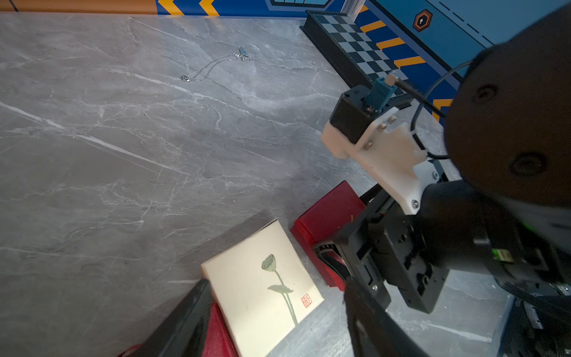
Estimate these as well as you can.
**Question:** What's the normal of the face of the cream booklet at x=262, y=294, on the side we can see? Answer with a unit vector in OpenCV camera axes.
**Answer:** (0.33, -0.49, -0.81)

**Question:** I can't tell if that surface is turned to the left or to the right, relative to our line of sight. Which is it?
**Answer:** To the right.

